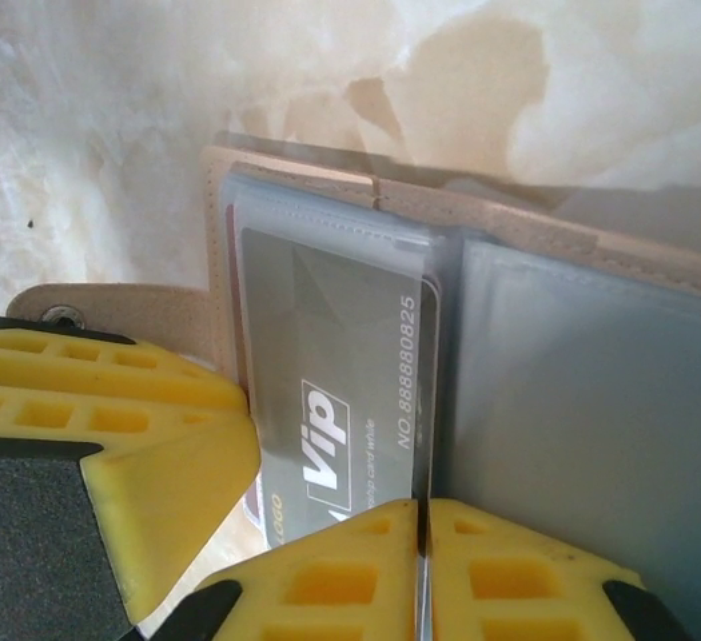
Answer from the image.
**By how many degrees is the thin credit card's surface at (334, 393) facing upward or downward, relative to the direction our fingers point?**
Upward by 8 deg

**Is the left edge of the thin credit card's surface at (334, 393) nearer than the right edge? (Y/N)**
N

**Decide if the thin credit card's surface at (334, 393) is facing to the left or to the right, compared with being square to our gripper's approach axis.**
To the left

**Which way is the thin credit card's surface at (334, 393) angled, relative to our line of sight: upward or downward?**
Downward

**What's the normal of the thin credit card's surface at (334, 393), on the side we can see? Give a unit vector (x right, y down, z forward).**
x=-0.74, y=0.22, z=-0.64

